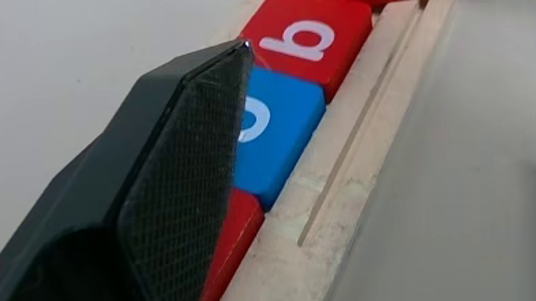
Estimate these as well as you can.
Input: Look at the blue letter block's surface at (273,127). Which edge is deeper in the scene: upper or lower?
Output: upper
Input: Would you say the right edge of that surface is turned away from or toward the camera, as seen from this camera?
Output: toward
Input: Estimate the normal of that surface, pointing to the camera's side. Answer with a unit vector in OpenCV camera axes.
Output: x=-0.15, y=-0.53, z=-0.84
